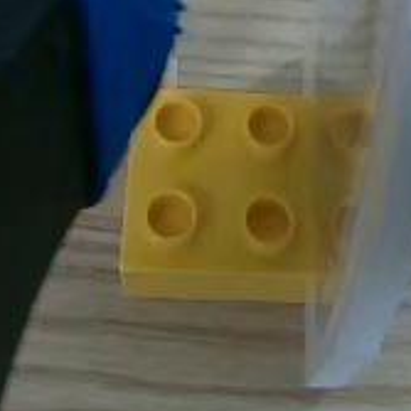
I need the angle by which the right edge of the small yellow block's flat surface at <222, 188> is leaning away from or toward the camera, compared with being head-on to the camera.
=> away by 4 degrees
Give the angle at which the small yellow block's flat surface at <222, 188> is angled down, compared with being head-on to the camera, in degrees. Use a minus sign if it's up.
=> -13
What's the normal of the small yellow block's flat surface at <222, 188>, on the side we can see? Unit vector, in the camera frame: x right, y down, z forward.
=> [0.05, -0.21, -0.98]
